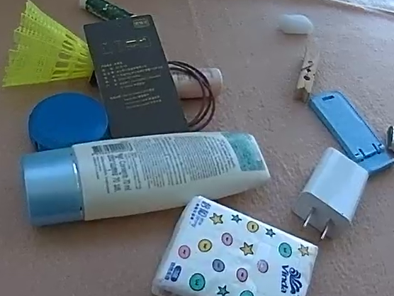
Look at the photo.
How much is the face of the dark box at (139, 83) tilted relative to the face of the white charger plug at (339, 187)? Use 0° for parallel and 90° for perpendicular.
25°
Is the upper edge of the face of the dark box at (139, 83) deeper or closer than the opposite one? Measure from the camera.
Deeper
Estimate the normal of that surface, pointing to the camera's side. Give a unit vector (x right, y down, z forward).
[0.23, -0.25, -0.94]
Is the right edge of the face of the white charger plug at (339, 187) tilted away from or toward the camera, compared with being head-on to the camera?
Away
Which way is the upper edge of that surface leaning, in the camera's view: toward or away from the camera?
Away
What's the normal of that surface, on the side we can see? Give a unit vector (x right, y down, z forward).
[0.21, -0.63, -0.75]
